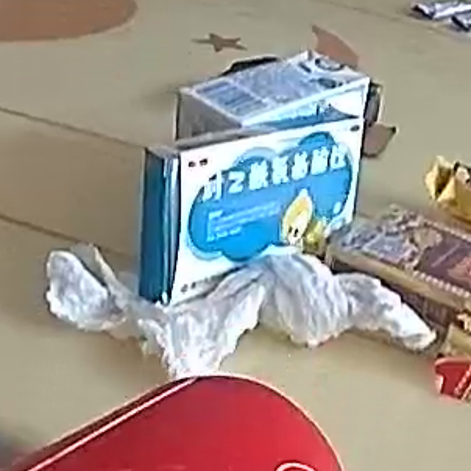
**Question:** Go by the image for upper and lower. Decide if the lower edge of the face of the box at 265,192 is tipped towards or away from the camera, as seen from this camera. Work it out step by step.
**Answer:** Normal (right, down, forward): x=0.73, y=0.28, z=-0.63
Result: Away.

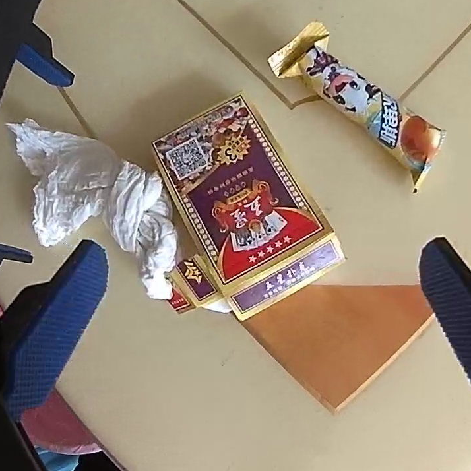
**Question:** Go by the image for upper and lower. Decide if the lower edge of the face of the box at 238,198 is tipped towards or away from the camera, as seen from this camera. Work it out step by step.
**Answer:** Normal (right, down, forward): x=-0.10, y=-0.14, z=-0.98
Result: Towards.

